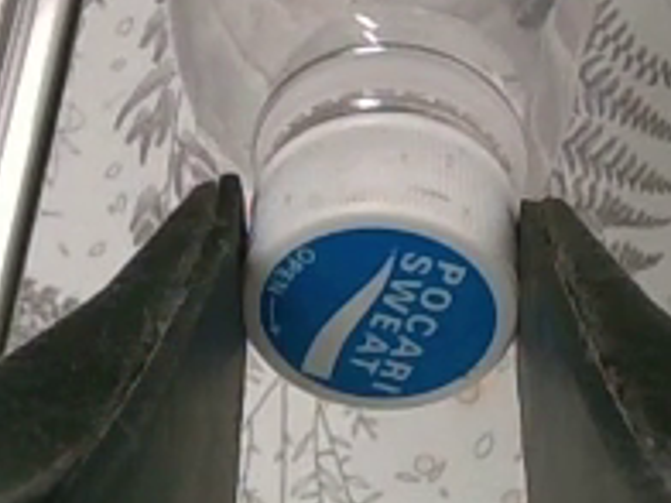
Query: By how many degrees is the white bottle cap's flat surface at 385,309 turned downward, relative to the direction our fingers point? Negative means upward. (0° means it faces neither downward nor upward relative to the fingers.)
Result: -19
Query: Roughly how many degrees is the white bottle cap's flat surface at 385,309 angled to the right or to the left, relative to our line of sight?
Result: Left by 1 deg.
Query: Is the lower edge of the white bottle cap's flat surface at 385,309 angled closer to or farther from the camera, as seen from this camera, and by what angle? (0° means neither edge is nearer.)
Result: Farther by 41 deg.
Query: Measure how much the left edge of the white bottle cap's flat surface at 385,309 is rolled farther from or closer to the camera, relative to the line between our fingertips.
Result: 0 deg.
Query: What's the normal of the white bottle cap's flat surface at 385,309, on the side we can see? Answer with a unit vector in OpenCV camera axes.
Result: x=-0.05, y=0.63, z=-0.78
